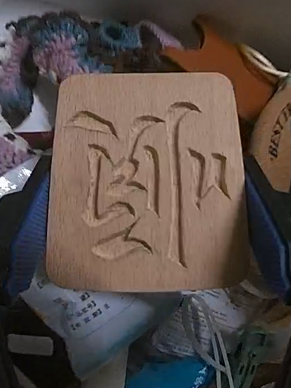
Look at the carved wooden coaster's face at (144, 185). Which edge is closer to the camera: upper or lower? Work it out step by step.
Normal (right, down, forward): (-0.01, -0.13, -0.99)
Result: The lower edge
